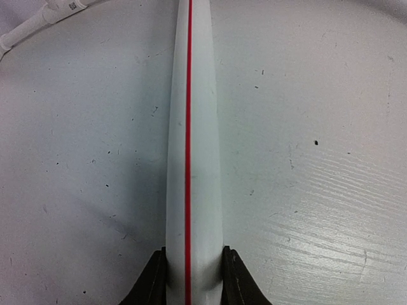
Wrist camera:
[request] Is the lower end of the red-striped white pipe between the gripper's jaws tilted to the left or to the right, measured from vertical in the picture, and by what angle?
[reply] 0°
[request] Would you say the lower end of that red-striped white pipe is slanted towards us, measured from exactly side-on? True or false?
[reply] true
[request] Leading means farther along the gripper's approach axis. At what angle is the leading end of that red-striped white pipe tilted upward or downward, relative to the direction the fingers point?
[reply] upward by 44°
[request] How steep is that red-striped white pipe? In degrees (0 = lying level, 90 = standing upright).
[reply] 1°
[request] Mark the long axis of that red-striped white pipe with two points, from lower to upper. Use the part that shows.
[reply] (194, 304) and (196, 0)
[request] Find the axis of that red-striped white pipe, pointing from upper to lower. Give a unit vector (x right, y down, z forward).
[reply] (0.01, 0.94, -0.33)
